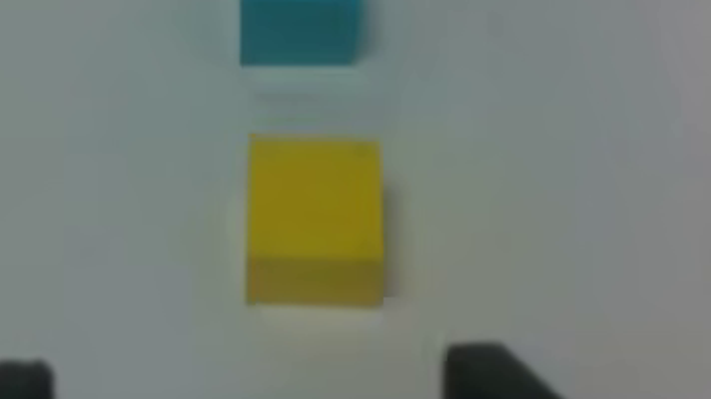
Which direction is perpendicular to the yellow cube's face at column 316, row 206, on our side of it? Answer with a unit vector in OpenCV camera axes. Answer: (0.08, -0.45, -0.89)
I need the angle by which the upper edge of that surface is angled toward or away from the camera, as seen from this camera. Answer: Away by 27°.
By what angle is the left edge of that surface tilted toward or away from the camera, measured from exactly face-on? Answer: Toward by 4°.
